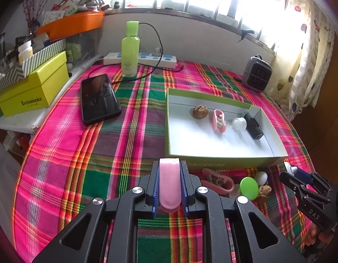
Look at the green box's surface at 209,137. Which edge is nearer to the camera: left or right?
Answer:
the left edge
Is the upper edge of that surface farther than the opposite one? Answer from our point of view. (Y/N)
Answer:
Y
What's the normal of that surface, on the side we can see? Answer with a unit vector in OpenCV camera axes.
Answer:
(0.15, -0.64, -0.75)
